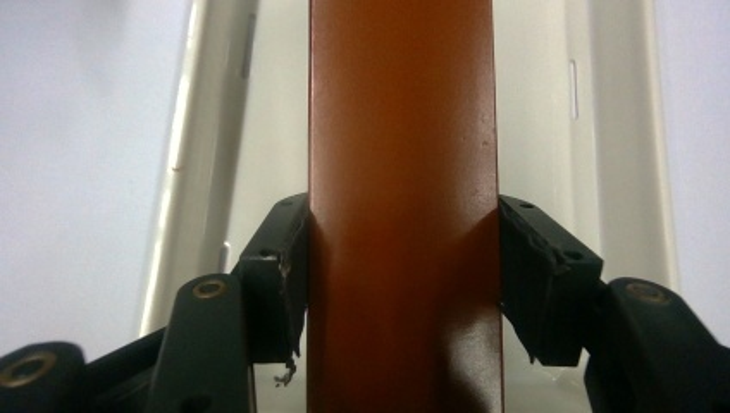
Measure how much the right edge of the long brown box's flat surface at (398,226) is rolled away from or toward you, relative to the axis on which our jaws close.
0 deg
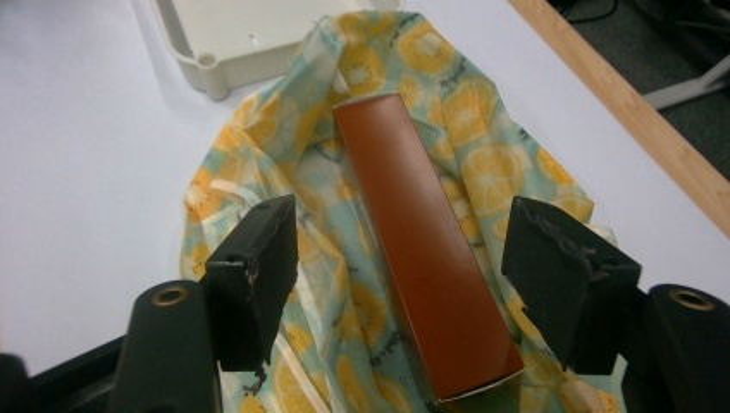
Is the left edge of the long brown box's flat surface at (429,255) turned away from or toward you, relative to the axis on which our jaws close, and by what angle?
toward by 4 deg
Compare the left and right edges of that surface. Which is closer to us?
left
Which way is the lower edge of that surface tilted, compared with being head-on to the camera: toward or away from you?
toward
